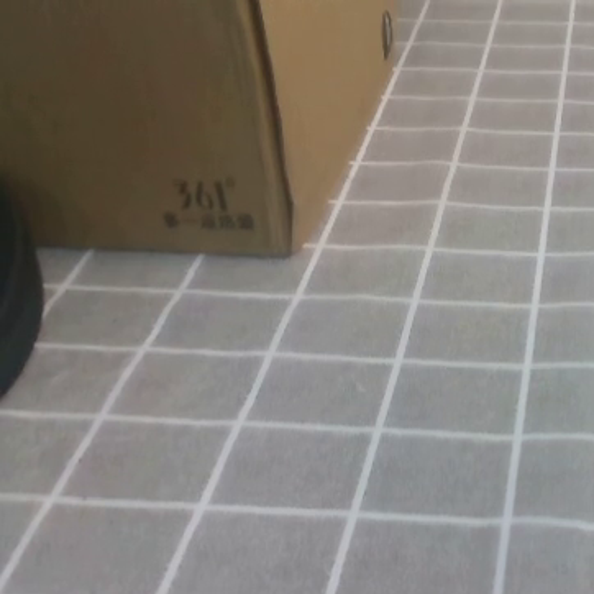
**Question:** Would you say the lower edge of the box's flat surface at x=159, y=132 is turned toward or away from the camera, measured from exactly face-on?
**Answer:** away from the camera

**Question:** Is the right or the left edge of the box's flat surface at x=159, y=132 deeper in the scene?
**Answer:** the left edge

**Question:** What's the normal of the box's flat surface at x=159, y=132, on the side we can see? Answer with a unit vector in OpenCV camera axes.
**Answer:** (-0.25, 0.58, -0.77)

